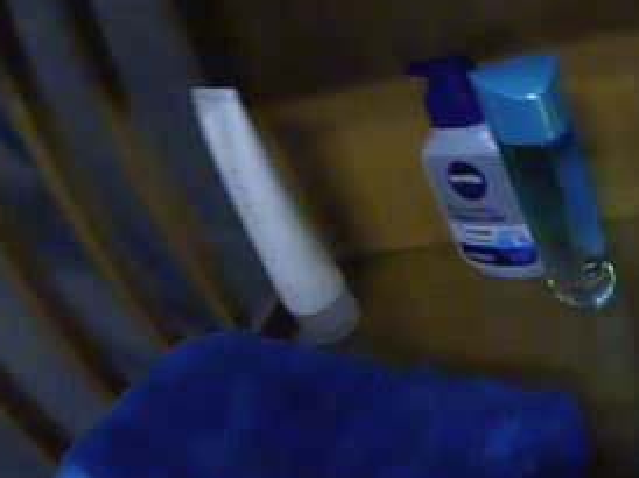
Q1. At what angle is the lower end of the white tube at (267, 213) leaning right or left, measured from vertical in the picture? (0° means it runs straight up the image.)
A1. right by 27°

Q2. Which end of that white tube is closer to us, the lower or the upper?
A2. upper

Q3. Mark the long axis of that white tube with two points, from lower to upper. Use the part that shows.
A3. (339, 340) and (207, 82)

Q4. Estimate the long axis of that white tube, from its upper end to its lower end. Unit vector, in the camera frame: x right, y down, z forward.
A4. x=0.39, y=0.82, z=0.42

